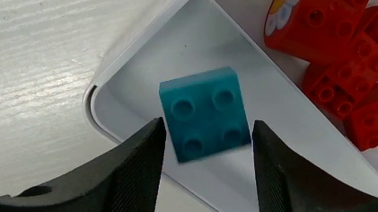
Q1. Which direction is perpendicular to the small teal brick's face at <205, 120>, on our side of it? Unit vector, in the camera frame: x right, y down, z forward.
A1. x=0.01, y=0.23, z=-0.97

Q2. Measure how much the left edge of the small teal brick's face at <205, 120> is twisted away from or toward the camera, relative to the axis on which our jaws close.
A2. 6 deg toward

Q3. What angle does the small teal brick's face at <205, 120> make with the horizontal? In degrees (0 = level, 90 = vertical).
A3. 13 deg

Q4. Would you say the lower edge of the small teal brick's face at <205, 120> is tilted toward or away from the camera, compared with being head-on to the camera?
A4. away

